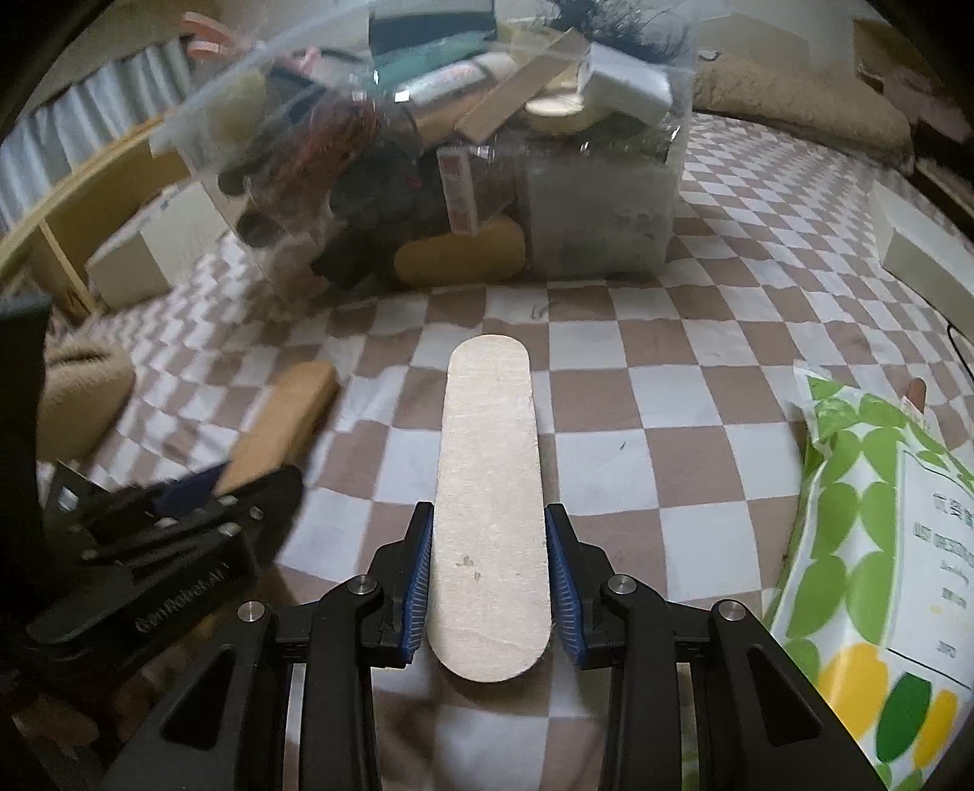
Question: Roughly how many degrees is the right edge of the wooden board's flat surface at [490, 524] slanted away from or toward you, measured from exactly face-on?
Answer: 6° toward

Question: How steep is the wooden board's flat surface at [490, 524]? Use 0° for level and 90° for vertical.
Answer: 4°

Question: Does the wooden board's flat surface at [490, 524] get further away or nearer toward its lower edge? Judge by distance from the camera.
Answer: nearer

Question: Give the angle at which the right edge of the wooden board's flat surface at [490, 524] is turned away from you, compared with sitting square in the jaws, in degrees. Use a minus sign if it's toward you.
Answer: -6

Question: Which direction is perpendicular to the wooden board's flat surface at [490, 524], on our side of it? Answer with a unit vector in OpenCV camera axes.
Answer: (-0.11, -0.66, -0.75)

